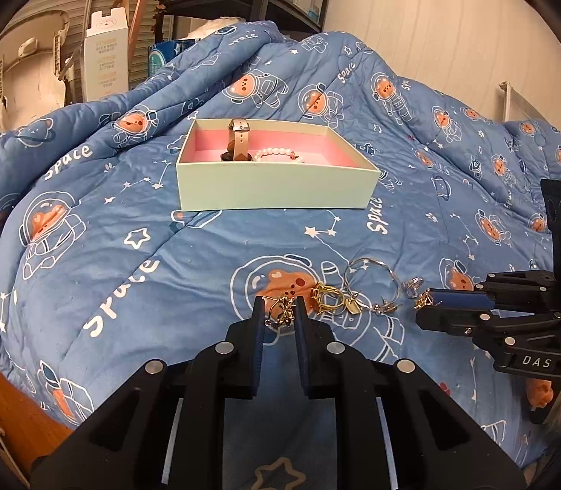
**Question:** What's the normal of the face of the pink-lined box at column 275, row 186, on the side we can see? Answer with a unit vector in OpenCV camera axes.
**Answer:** x=0.22, y=0.70, z=-0.68

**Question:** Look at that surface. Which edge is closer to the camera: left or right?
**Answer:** Left.

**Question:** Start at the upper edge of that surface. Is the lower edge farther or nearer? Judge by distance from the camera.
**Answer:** Farther.

